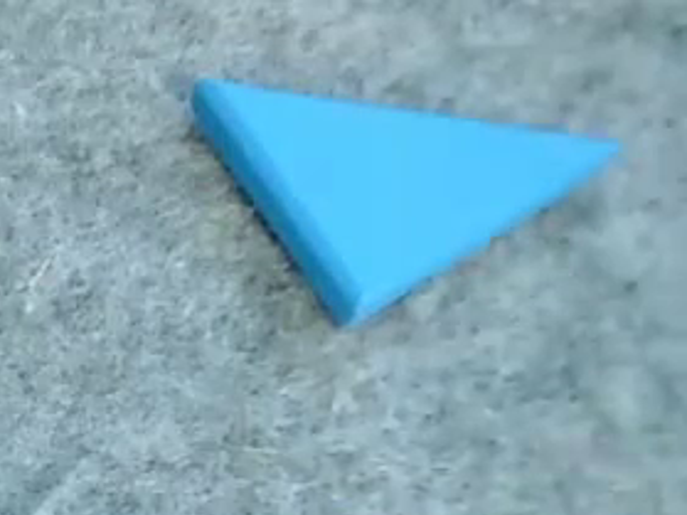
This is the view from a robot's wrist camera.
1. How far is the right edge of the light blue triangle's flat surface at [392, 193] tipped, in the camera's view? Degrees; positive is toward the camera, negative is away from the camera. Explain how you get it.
Normal (right, down, forward): (0.24, -0.40, -0.88)
Result: -17
